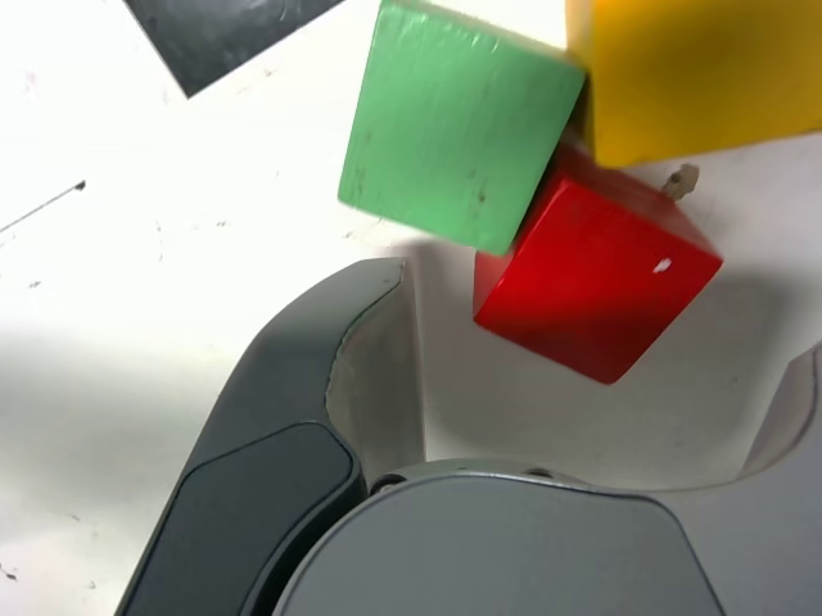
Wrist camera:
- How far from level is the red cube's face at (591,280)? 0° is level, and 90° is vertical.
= 1°
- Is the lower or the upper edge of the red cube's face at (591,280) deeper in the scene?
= the lower edge
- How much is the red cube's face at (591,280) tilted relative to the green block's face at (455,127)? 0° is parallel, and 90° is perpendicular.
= 1°
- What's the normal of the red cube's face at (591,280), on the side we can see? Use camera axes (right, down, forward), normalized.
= [-0.14, 0.52, -0.84]
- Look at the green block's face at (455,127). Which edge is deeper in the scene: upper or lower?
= the lower edge
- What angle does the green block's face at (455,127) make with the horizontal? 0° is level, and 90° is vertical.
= 2°
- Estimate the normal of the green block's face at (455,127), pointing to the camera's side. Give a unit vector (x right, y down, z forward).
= [-0.14, 0.50, -0.85]
